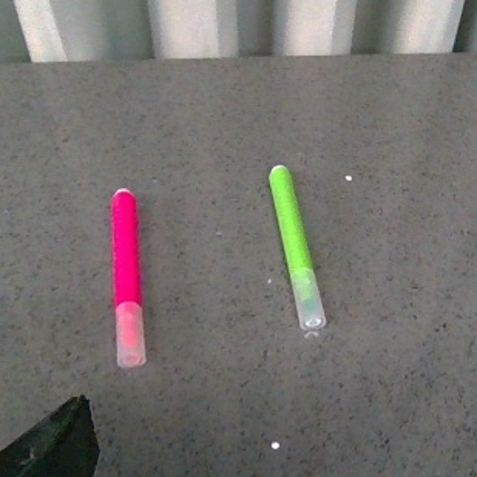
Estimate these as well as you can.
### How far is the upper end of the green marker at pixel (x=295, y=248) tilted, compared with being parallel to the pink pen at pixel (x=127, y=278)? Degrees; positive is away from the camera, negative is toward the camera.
1

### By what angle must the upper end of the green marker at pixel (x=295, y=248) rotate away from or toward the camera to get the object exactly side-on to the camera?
Turn it 42 degrees toward the camera

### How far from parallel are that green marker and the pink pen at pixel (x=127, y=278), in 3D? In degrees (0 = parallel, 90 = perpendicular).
2 degrees

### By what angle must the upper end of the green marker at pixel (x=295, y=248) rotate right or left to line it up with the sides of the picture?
Turn it 13 degrees right

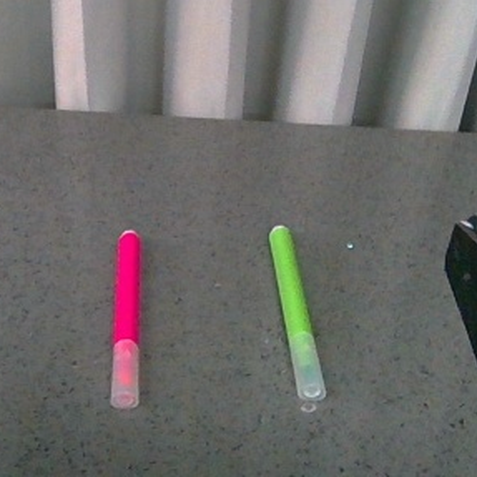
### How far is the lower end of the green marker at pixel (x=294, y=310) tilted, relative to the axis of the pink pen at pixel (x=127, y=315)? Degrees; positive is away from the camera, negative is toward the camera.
0

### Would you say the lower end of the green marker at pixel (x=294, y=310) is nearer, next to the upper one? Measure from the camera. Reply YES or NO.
YES

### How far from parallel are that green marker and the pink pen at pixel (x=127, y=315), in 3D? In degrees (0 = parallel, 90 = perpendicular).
1 degree

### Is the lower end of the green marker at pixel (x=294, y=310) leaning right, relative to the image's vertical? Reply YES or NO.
YES

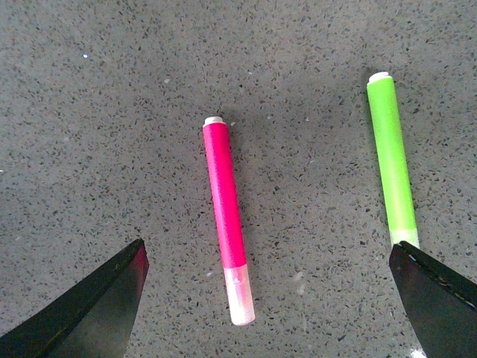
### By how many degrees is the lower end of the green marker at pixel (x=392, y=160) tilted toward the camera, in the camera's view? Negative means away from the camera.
4

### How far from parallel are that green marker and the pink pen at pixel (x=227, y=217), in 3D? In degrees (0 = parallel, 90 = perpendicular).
2 degrees

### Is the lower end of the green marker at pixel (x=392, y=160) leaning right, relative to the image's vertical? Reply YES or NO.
YES

